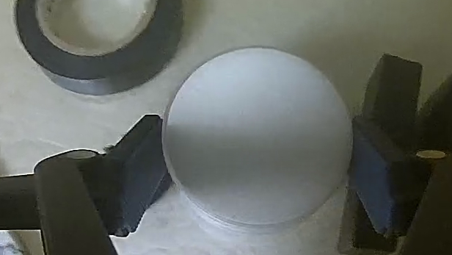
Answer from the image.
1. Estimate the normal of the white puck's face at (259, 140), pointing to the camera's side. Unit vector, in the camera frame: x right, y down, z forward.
[-0.02, -0.30, -0.95]
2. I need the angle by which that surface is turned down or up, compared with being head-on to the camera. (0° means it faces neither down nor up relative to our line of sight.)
16 deg up
